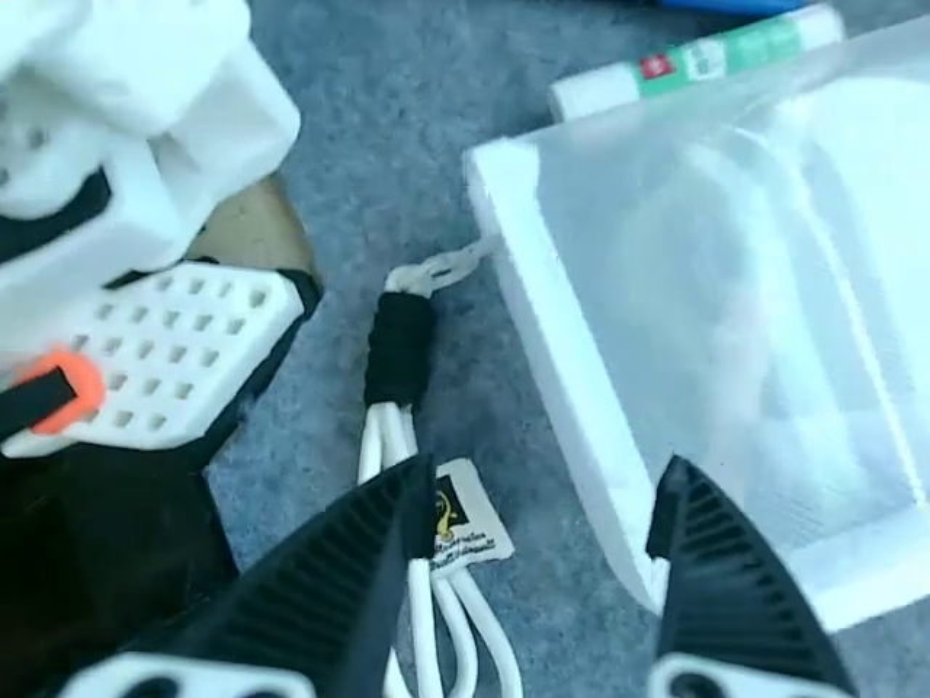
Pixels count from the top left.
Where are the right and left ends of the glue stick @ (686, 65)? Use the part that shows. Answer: (843, 23) and (549, 104)
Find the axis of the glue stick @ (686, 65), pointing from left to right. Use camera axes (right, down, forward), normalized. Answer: x=0.96, y=-0.28, z=0.03
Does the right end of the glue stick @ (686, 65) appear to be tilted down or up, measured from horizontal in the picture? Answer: Up.
